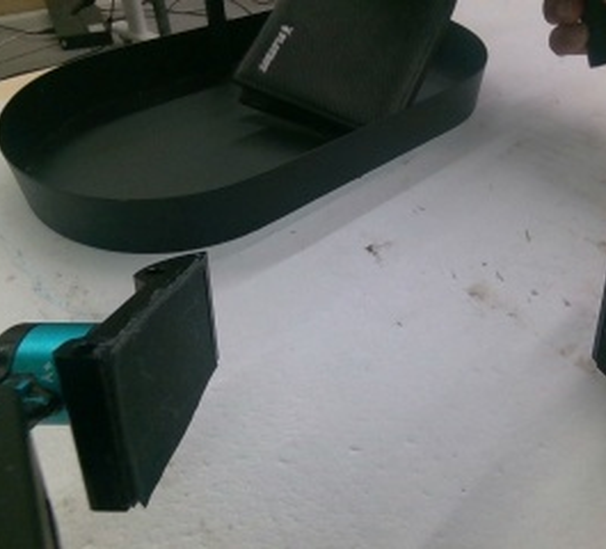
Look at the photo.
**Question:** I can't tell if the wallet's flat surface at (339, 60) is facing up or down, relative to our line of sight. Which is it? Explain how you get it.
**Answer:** Normal (right, down, forward): x=-0.11, y=-0.10, z=-0.99
Result: Up

